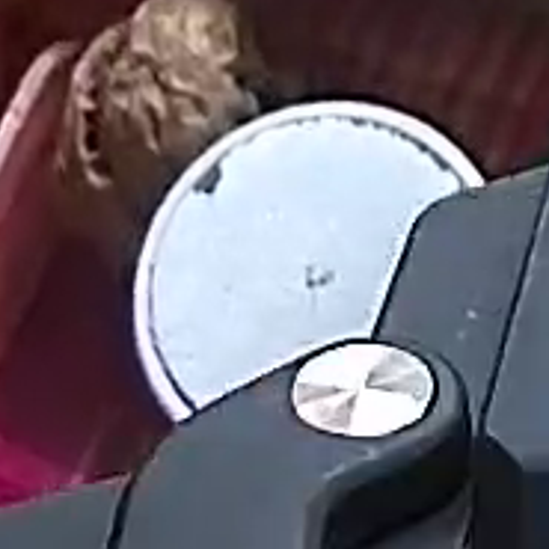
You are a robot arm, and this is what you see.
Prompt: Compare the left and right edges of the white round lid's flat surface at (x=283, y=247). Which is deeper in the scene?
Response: the left edge

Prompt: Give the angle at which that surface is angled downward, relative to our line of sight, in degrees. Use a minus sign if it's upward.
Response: -23

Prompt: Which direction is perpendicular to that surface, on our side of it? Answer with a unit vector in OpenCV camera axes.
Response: x=-0.37, y=-0.35, z=-0.86

